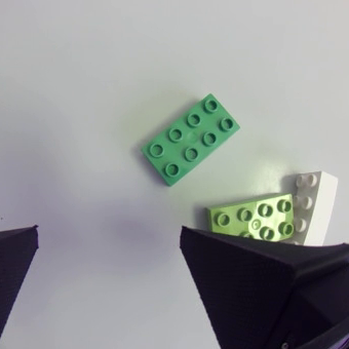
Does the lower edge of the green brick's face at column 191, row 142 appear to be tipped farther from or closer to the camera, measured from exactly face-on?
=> Closer.
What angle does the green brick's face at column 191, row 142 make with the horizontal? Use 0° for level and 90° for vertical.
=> 1 deg.
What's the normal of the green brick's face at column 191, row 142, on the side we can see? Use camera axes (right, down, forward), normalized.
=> (0.05, -0.07, -1.00)
